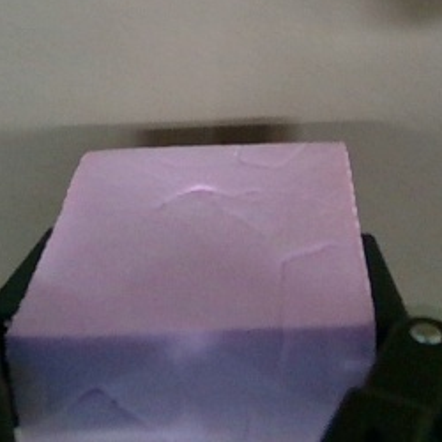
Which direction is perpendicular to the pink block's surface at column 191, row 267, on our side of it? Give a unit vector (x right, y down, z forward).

(-0.07, -0.81, -0.58)

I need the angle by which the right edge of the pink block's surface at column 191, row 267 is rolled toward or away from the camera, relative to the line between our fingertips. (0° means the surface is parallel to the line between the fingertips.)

Toward by 2 degrees

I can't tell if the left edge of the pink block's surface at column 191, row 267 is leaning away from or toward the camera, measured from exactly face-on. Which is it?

Away

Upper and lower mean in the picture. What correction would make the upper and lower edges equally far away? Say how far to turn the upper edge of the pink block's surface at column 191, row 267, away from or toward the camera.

Turn it toward the camera by 51 degrees

